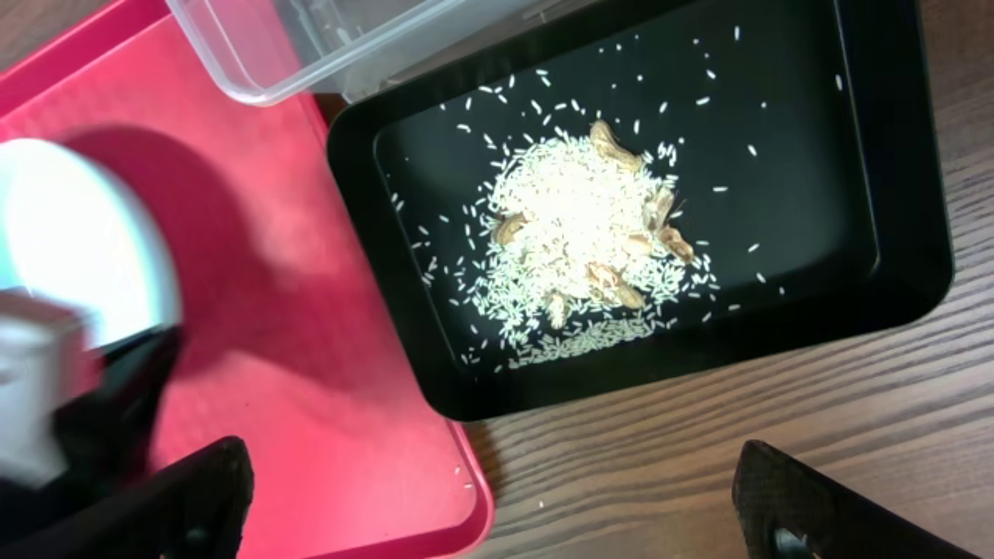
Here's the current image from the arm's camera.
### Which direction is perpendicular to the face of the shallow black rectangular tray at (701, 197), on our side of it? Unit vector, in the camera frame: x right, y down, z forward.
[-0.17, 0.28, -0.94]

